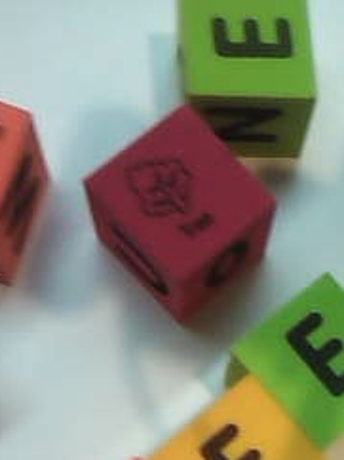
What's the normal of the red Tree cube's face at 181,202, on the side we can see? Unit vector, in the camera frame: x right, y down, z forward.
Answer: [0.02, -0.38, -0.93]
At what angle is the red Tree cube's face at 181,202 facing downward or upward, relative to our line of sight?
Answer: 24° upward
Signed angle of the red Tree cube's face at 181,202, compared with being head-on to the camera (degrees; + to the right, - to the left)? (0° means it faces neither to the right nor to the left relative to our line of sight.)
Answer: 2
